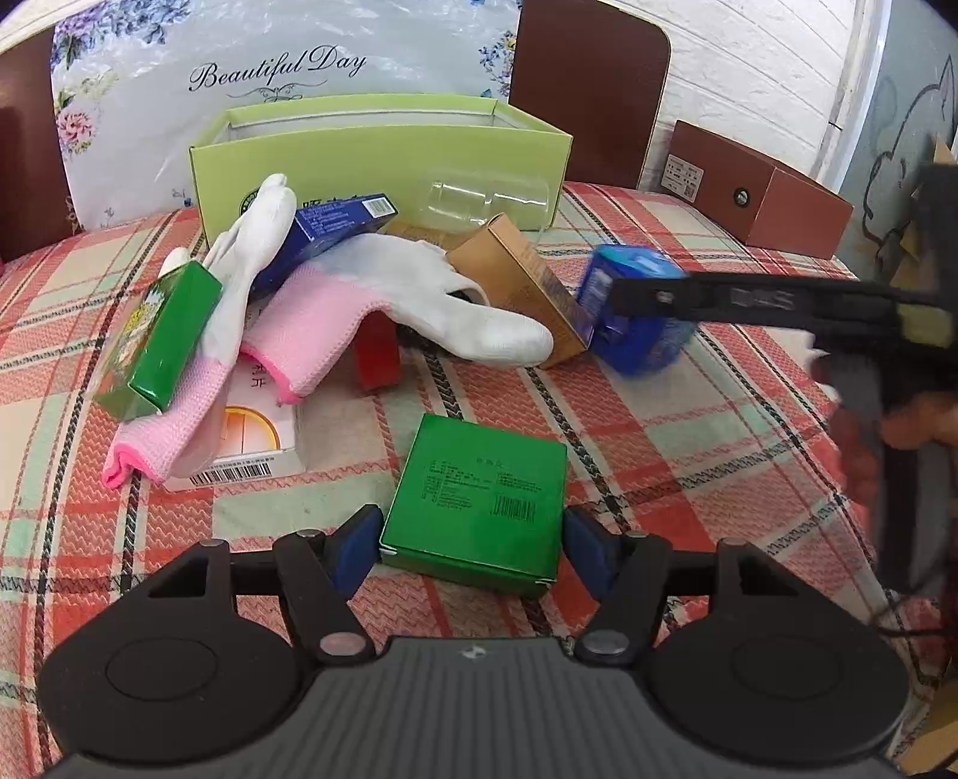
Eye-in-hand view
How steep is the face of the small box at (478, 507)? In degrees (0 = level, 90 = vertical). 1°
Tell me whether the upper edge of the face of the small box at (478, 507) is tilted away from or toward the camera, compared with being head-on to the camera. away
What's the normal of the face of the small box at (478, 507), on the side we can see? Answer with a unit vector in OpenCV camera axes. [0.13, -0.69, -0.71]
